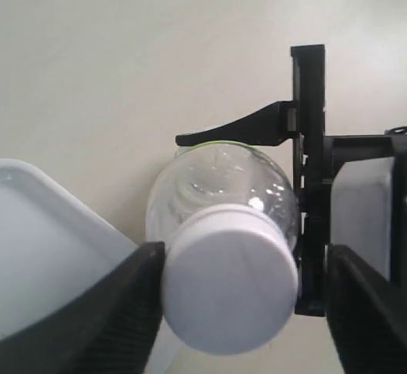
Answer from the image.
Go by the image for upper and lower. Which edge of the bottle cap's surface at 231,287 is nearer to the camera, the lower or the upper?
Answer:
the upper edge
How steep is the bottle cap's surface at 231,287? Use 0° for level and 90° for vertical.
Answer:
25°
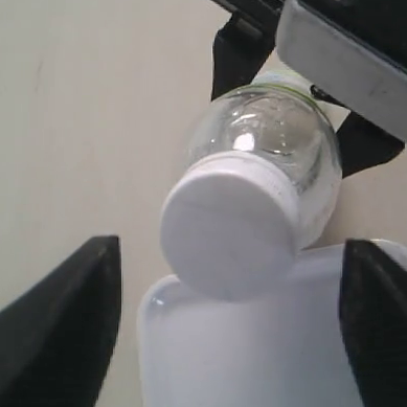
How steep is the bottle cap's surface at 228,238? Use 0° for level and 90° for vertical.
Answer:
32°
